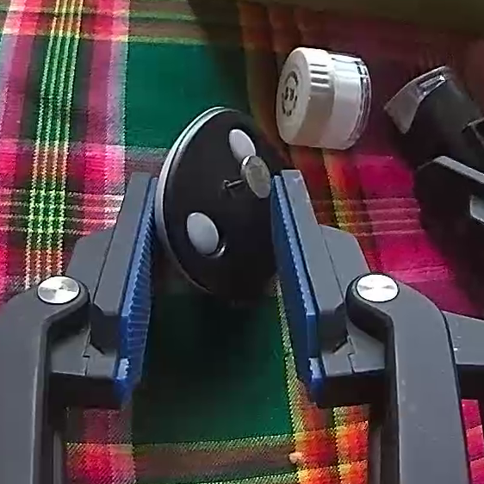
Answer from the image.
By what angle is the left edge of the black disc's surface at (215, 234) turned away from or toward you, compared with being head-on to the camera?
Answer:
toward by 35°
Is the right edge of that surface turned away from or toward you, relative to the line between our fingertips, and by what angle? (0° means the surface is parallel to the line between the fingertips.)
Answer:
away by 34°
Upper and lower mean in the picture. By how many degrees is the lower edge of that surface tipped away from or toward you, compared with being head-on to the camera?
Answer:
away by 2°
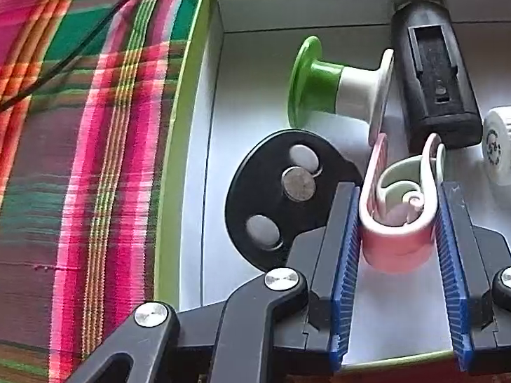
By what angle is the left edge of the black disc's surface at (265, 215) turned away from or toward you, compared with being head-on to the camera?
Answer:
away by 1°
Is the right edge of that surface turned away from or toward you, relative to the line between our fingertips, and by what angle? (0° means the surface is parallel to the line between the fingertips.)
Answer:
away by 15°
